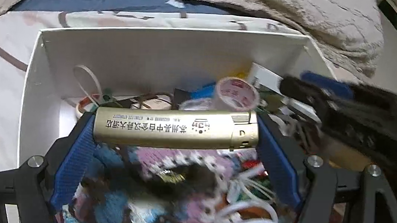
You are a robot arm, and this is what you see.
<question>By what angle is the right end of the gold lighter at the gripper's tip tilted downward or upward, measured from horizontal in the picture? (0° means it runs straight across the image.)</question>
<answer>2 deg down.</answer>
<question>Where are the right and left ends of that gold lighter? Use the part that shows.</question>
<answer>(x=258, y=130) and (x=93, y=123)</answer>
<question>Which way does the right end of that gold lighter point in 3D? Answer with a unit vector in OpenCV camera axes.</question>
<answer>x=1.00, y=0.03, z=0.05</answer>
